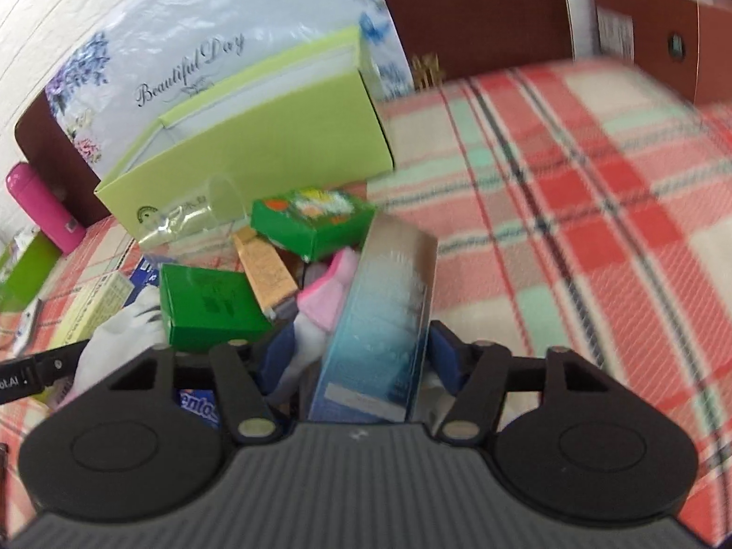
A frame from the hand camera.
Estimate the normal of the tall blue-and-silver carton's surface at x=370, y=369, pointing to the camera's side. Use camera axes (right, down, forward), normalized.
[0.22, -0.48, -0.85]
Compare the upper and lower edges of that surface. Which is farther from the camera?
The upper edge
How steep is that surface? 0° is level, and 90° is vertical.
32 deg
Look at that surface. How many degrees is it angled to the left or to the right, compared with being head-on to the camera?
14 deg to the right
